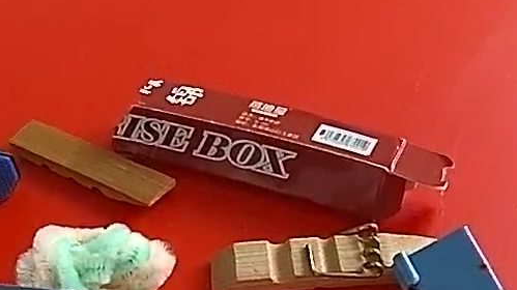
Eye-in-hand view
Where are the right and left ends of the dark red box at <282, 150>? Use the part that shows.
<442, 199> and <119, 110>
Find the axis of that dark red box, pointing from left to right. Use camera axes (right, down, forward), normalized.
[0.91, 0.25, -0.34]
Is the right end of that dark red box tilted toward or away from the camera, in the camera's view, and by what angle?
19° toward.
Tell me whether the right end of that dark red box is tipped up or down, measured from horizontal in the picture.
Down.
